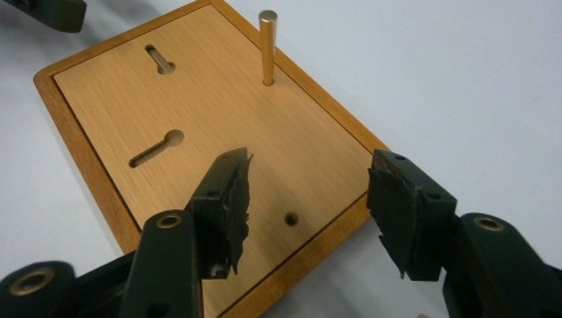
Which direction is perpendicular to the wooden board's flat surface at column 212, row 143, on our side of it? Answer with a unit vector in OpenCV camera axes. x=0.02, y=-0.47, z=-0.88
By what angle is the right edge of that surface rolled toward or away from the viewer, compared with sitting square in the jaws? 0 degrees
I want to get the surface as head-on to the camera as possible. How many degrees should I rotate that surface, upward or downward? Turn it down by 31 degrees
